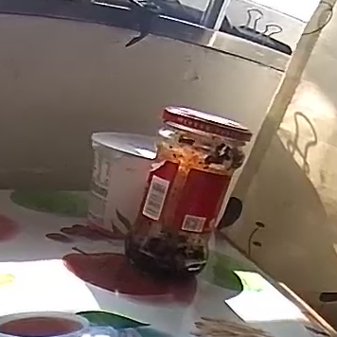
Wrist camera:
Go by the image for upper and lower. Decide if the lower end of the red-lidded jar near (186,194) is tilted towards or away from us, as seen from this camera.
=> Away.
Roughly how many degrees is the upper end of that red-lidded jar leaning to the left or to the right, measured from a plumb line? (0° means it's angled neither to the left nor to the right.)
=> 1° left.
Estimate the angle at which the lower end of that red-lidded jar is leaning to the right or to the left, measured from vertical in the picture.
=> 17° left.
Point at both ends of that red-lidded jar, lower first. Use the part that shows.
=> (161,276) and (211,113)
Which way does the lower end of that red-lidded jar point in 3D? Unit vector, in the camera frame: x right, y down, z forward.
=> x=-0.25, y=0.96, z=0.16
